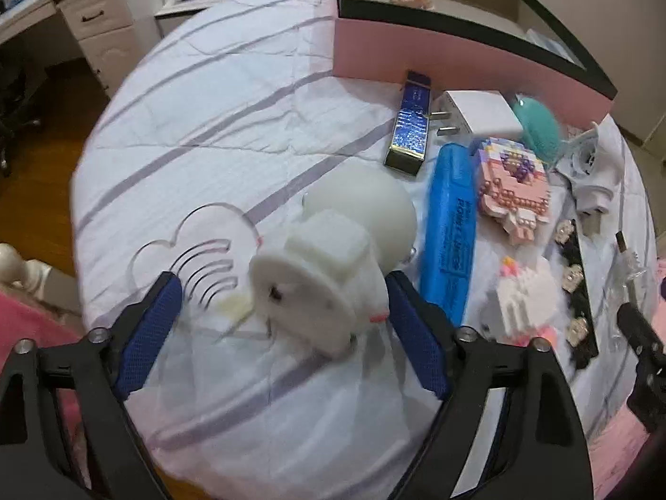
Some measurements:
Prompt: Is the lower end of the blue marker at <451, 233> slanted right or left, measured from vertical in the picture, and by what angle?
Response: Left by 7°

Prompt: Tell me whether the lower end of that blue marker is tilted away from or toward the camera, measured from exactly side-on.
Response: Toward

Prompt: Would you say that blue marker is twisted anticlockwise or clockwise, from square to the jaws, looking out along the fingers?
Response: Clockwise

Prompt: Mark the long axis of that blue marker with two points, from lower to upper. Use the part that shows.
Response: <435, 322> and <455, 142>

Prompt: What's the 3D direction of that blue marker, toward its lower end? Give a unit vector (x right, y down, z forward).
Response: (-0.29, 0.91, -0.31)

